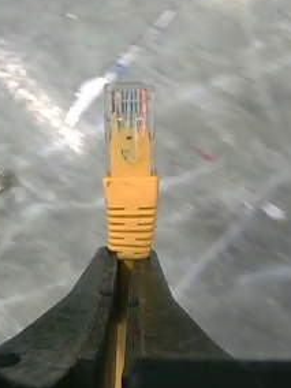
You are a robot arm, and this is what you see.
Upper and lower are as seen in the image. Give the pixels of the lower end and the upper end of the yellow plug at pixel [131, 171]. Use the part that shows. [130, 258] and [132, 82]
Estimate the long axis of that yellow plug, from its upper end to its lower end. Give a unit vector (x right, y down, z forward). x=-0.02, y=0.95, z=0.31
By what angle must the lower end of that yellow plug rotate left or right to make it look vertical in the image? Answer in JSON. {"turn": "right", "degrees": 1}
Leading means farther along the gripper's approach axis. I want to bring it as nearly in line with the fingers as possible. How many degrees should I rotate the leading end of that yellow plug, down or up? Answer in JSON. {"turn": "down", "degrees": 58}
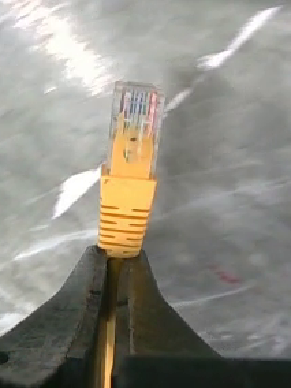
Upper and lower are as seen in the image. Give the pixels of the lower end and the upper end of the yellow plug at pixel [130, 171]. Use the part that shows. [119, 258] and [141, 84]
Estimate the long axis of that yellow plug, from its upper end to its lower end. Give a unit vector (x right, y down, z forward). x=-0.13, y=0.92, z=0.37
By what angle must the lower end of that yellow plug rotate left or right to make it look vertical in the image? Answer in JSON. {"turn": "right", "degrees": 7}
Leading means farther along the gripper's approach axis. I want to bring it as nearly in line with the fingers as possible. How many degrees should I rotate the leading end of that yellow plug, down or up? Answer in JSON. {"turn": "down", "degrees": 62}
